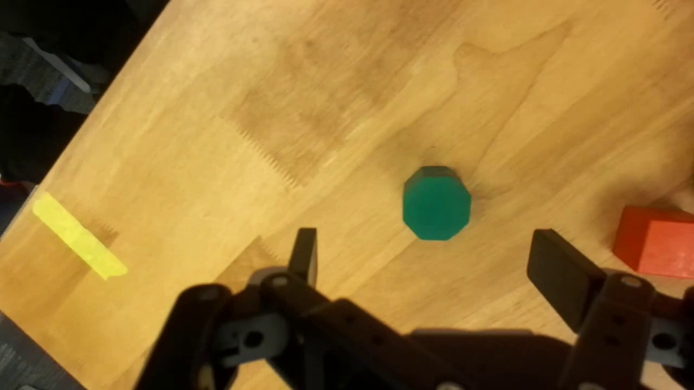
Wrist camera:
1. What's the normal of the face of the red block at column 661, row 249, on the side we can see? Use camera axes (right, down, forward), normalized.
[-0.24, 0.20, -0.95]
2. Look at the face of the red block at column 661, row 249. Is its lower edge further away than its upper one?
yes
